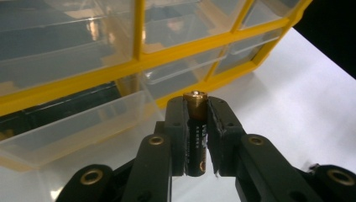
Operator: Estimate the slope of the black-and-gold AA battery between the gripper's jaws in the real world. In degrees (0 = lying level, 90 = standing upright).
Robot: 42 deg.
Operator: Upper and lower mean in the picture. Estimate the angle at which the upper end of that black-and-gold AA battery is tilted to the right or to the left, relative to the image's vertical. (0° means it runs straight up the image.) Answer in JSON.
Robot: {"direction": "right", "degrees": 1}
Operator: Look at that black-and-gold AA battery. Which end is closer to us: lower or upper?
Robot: Upper.
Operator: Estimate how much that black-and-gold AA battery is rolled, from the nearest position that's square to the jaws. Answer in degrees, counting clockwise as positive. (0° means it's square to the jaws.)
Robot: 0
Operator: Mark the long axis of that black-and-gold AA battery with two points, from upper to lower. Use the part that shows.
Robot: (198,91) and (196,176)
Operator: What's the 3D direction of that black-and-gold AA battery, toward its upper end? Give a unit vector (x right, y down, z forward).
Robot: [-0.01, -0.98, -0.21]
